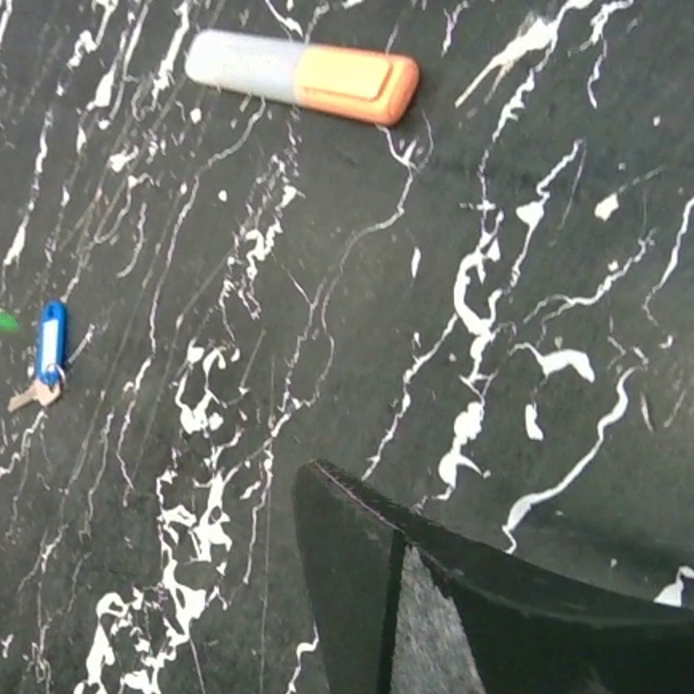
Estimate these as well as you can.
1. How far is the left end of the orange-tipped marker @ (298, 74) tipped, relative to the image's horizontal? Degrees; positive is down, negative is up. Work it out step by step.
Ends: left (187, 54); right (414, 95)
Result: -10
